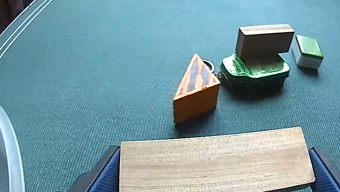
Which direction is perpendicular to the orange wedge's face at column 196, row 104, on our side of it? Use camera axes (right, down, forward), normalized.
x=0.42, y=0.65, z=-0.63
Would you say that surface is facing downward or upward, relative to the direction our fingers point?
Downward.
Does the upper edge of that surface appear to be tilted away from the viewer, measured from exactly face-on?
No.
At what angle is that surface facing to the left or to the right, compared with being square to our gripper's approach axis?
To the right by 36°.
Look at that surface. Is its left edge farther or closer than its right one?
Closer.
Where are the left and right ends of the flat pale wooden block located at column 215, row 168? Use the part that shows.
column 117, row 175 and column 311, row 152
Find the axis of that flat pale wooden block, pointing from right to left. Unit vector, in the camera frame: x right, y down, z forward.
x=-0.99, y=0.09, z=0.08
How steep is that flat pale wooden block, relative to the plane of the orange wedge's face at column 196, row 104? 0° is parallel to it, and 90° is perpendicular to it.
24°.
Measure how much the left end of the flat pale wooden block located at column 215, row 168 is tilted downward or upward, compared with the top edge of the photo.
Downward by 7°.
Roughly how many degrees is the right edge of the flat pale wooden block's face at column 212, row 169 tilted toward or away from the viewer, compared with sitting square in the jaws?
Away from the viewer by 1°.
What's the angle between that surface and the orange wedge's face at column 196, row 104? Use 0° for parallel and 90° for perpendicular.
84°.
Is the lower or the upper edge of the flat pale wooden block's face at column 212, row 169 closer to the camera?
The lower edge.
